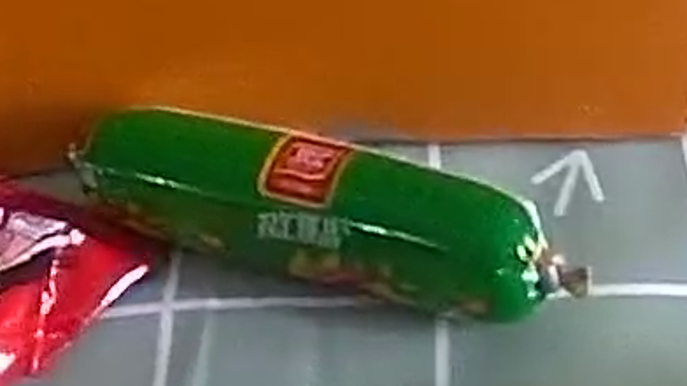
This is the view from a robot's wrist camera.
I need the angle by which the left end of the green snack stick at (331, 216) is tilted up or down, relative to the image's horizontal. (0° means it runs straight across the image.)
15° up.
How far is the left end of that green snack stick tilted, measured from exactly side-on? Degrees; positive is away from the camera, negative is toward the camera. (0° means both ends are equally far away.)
20
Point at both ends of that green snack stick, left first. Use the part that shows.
(73, 156) and (585, 289)
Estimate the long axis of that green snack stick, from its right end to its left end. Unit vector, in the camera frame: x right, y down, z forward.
[-0.92, -0.21, 0.32]
